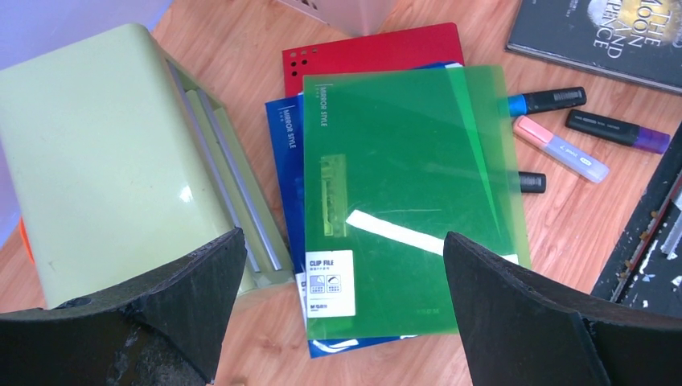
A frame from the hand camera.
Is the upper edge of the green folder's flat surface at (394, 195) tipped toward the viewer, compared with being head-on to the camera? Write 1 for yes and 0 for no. 0
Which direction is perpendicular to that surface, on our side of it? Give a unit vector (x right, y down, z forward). x=-0.05, y=-0.22, z=-0.97
